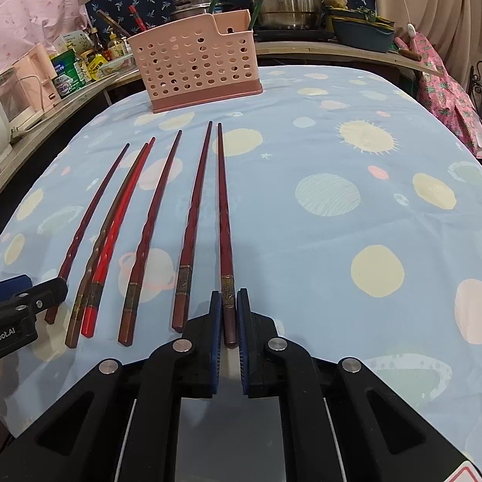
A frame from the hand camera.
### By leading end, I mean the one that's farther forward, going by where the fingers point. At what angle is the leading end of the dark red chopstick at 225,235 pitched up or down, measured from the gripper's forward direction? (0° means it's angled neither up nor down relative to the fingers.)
up by 37 degrees

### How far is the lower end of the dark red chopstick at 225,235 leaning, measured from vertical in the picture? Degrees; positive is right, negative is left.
3

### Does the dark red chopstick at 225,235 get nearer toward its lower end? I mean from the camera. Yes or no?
yes

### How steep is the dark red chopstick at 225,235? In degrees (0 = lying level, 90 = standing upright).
0 degrees

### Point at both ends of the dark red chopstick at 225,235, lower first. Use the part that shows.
232,347 and 219,123

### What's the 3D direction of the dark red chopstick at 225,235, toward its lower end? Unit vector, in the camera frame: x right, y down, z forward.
x=0.09, y=0.79, z=-0.61

